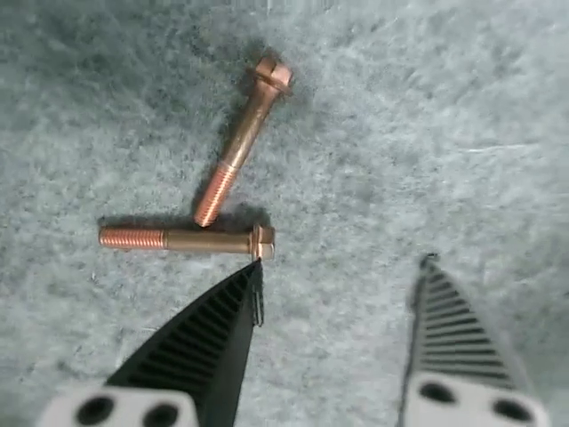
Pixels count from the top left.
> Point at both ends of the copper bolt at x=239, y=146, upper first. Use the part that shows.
x=280, y=63 and x=200, y=225
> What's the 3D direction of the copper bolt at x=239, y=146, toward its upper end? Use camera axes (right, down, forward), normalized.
x=0.47, y=-0.86, z=-0.20
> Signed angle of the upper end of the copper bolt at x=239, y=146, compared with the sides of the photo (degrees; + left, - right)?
-26
